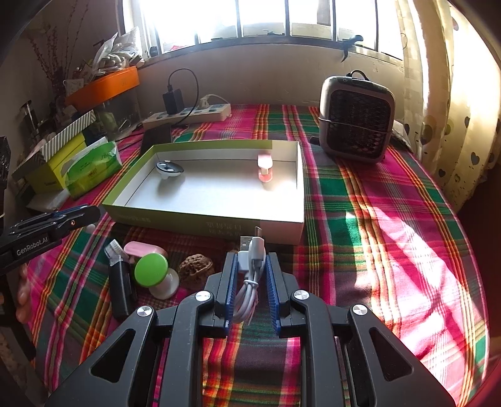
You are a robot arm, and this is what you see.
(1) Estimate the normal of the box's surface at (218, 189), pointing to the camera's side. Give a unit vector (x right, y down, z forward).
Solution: [-0.07, -0.69, -0.72]
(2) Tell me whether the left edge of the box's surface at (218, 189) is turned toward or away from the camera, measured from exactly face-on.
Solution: away from the camera
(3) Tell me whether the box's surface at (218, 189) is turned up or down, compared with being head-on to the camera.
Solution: up
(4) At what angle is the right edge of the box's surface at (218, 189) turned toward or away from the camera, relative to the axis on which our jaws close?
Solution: 5 degrees toward the camera
